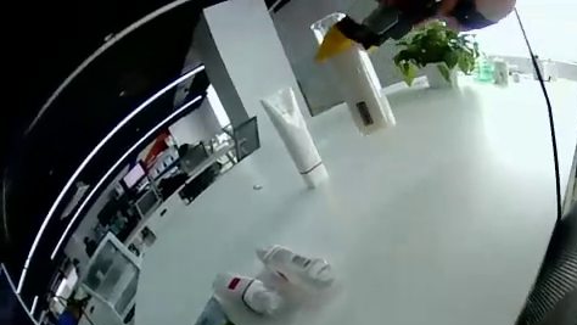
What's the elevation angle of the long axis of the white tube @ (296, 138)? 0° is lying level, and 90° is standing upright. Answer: 89°
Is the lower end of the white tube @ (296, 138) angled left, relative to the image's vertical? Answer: no
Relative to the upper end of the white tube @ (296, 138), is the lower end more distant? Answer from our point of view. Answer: yes
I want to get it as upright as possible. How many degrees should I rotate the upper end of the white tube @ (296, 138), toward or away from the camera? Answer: turn it toward the camera by 1°
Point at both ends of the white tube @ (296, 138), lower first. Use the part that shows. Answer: (318, 185) and (275, 92)
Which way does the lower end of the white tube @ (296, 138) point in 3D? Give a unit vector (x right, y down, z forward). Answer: [0.46, 0.86, 0.23]
